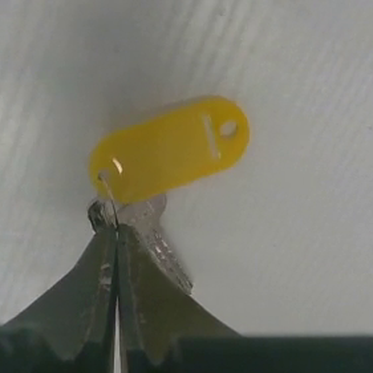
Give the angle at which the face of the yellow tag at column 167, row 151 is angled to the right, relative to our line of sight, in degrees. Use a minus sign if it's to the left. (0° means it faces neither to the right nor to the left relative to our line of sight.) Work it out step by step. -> Normal (right, down, forward): (0.13, 0.36, -0.92)
Result: 6
